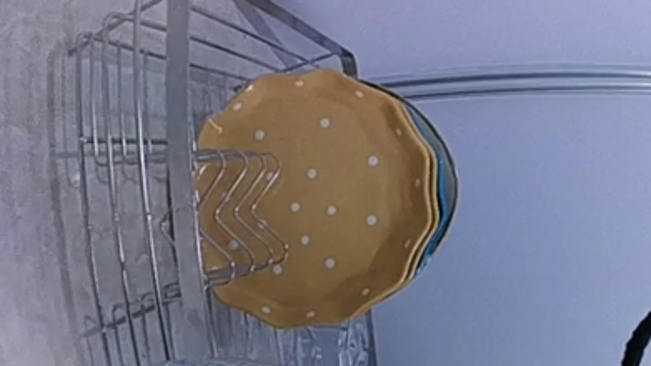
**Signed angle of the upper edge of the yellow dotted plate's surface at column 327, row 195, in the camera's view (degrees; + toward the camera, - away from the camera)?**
1

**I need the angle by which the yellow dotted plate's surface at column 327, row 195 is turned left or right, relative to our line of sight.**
left by 3°

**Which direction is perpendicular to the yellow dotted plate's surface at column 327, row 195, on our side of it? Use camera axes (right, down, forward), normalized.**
(-0.06, -0.01, -1.00)

